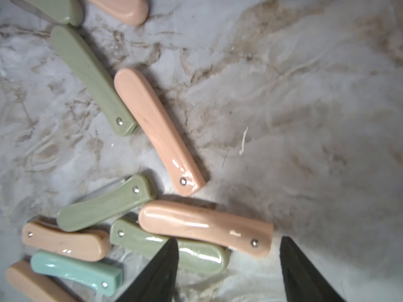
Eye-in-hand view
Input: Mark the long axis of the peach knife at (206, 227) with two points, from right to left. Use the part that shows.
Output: (272, 242) and (139, 211)
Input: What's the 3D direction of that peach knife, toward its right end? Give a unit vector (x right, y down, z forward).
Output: (0.93, 0.13, -0.35)
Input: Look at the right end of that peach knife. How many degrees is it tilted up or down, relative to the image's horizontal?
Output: down by 13°
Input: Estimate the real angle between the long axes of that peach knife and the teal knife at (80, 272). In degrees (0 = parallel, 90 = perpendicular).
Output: 3°
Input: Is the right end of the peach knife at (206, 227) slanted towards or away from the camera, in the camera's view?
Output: towards
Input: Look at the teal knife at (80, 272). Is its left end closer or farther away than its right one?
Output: farther away
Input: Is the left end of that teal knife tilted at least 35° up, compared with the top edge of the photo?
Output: no
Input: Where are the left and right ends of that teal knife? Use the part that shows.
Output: (30, 258) and (121, 284)
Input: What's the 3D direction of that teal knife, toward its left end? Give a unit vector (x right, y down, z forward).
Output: (-0.93, -0.08, 0.36)
